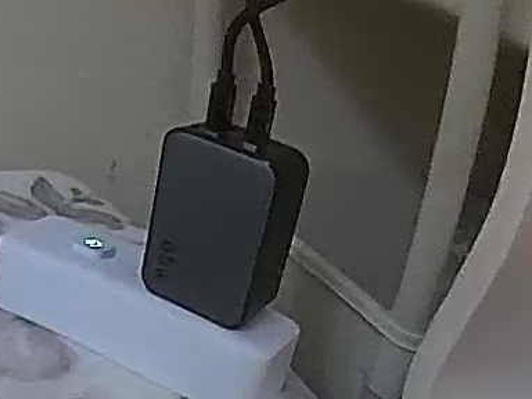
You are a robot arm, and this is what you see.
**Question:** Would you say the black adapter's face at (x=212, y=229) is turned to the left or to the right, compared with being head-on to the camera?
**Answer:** To the left

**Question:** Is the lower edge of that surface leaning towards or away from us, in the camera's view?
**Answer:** Away from us

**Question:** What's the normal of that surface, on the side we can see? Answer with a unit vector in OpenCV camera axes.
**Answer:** x=-0.29, y=0.22, z=-0.93

